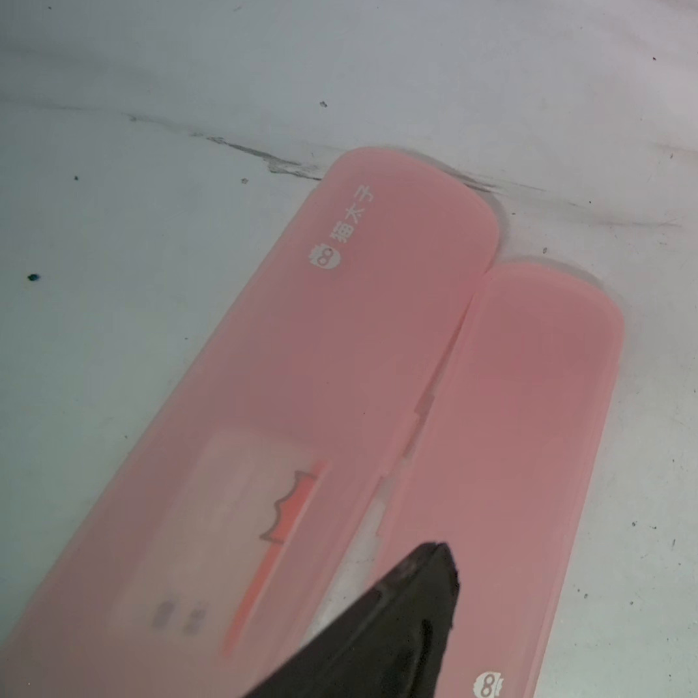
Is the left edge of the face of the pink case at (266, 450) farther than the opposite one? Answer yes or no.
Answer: Yes
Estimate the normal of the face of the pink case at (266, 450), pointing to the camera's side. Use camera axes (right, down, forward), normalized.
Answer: [-0.20, -0.12, -0.97]
